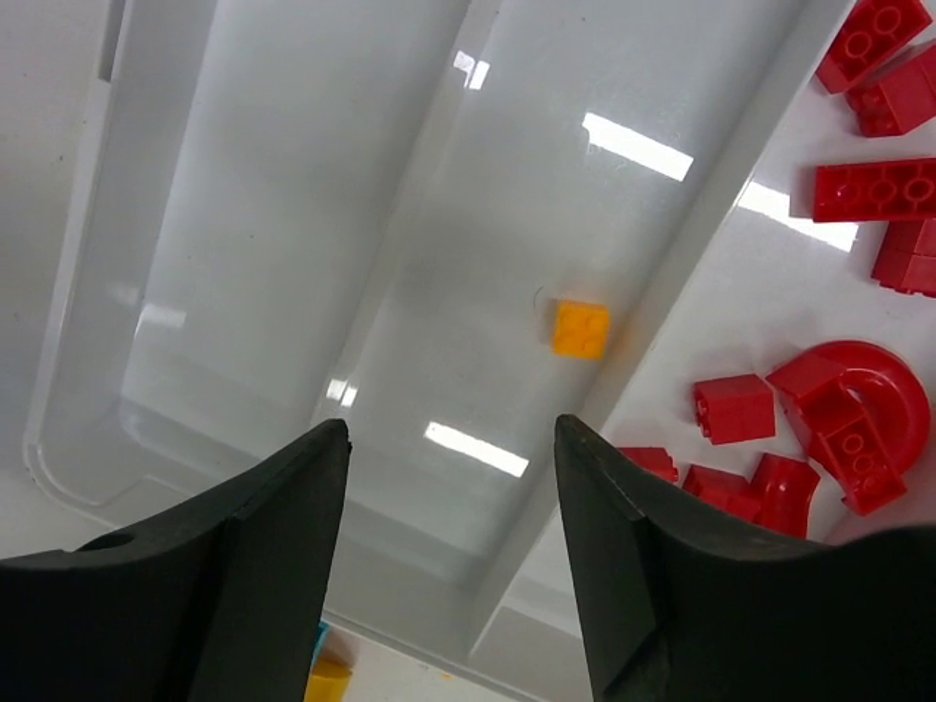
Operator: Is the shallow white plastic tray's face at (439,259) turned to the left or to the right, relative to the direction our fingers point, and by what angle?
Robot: to the left by 7°
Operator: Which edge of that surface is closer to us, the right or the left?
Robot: the right edge
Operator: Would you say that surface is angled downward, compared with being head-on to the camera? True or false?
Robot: true
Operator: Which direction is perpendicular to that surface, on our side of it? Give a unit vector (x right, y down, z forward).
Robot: [-0.12, 0.31, -0.94]
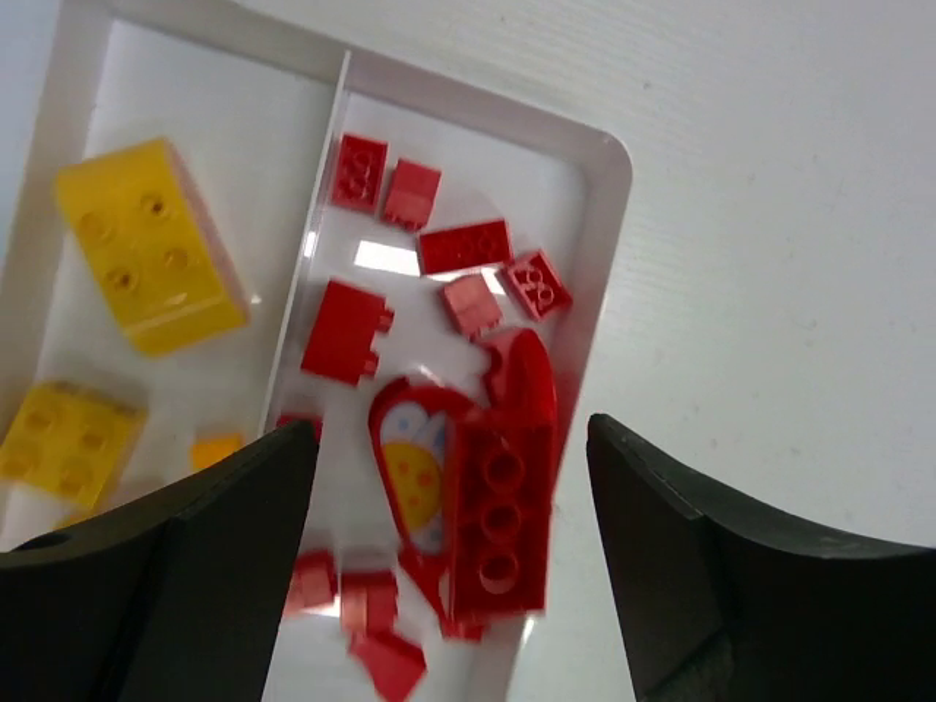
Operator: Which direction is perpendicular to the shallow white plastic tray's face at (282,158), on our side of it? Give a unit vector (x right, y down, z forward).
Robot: [0.21, 0.09, -0.97]
